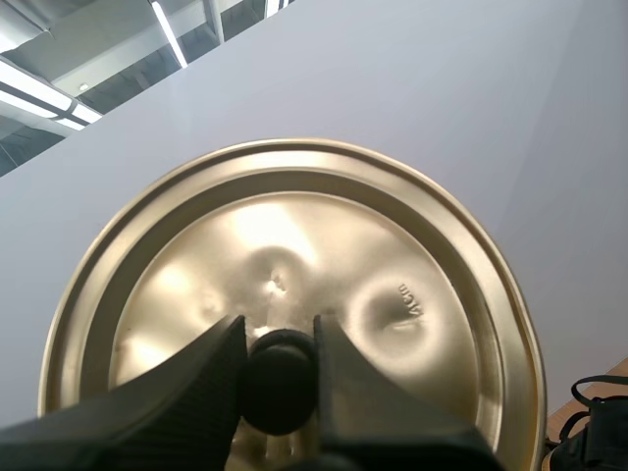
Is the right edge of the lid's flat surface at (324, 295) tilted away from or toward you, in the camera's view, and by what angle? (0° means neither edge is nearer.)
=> 3 degrees toward
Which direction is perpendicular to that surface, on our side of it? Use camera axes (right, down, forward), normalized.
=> (-0.09, -0.15, -0.99)
